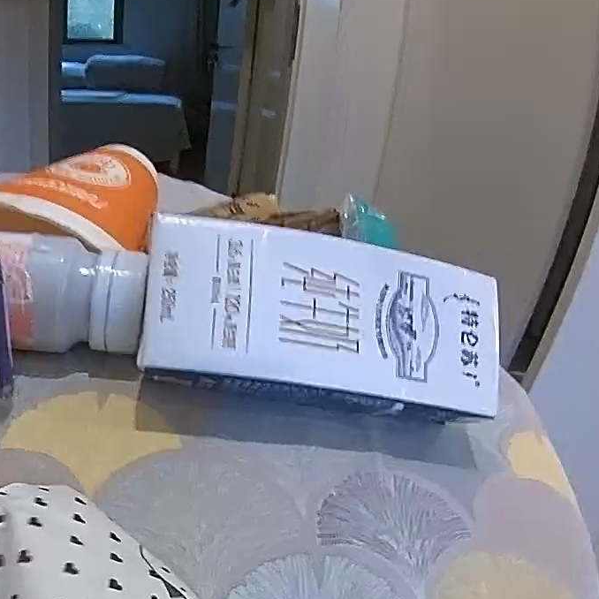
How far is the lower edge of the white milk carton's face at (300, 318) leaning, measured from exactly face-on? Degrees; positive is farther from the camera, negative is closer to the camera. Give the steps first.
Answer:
Normal (right, down, forward): (0.29, -0.25, -0.92)
Result: -13
